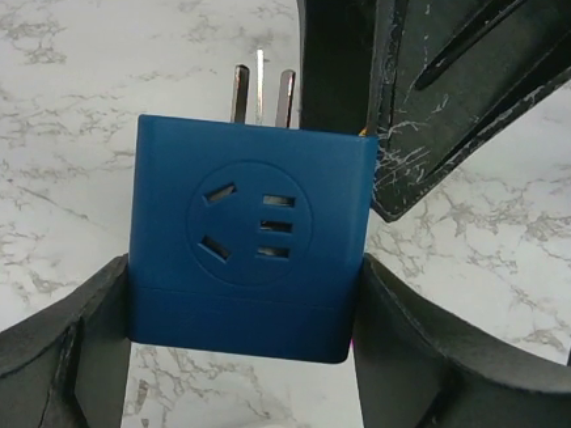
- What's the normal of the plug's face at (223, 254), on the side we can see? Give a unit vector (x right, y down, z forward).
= [0.03, 0.13, -0.99]
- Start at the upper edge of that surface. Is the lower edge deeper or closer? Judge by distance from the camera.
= deeper
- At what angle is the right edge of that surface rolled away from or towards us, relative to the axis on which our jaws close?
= towards us by 2°
